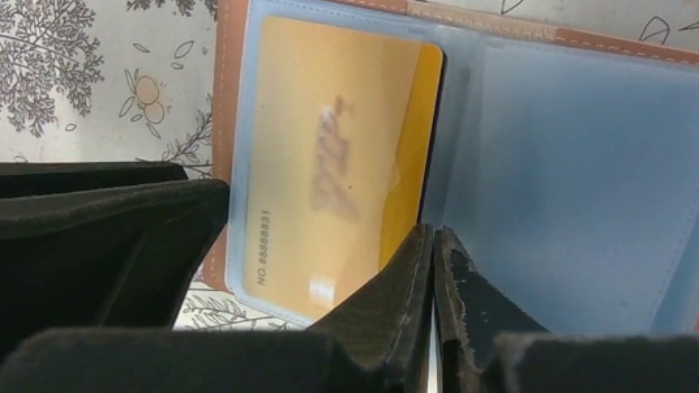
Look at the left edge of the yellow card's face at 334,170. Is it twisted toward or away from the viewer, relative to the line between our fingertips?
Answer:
away from the viewer
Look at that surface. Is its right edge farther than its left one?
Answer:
no
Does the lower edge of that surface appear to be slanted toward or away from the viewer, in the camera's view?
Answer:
away from the viewer
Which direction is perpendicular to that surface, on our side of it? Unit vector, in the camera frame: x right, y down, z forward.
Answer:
x=-0.55, y=0.21, z=-0.81
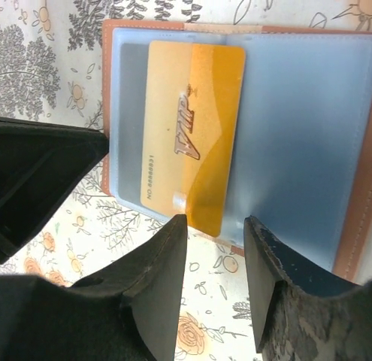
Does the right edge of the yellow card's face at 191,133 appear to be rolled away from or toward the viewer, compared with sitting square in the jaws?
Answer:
toward the viewer
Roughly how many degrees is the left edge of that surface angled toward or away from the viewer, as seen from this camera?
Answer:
away from the viewer by 38 degrees
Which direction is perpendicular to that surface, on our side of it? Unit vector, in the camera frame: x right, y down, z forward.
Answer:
x=-0.63, y=0.20, z=-0.75
